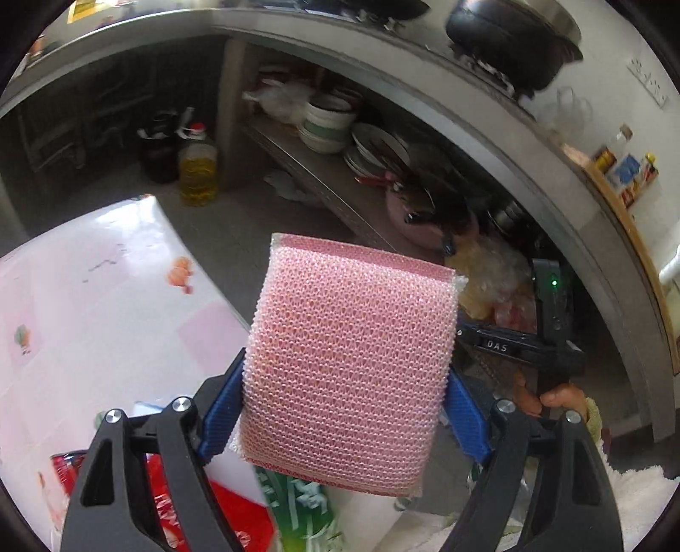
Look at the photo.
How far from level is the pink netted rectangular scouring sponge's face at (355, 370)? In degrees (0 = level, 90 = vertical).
27 degrees

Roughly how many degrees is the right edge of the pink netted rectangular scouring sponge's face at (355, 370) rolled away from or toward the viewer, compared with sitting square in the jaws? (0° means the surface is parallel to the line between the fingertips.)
2 degrees toward

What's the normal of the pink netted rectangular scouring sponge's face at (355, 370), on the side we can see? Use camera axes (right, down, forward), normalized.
x=-0.03, y=-0.25, z=-0.97

